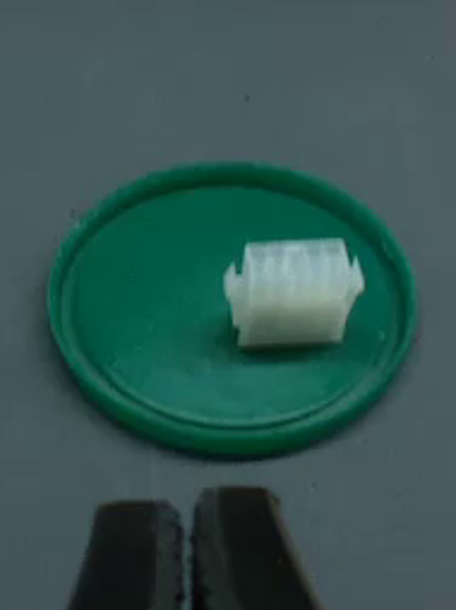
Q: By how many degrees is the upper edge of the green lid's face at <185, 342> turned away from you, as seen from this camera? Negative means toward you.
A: 40
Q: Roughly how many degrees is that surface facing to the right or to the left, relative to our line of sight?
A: 2 degrees left
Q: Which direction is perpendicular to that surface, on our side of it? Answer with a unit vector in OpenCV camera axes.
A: [-0.01, -0.66, -0.75]
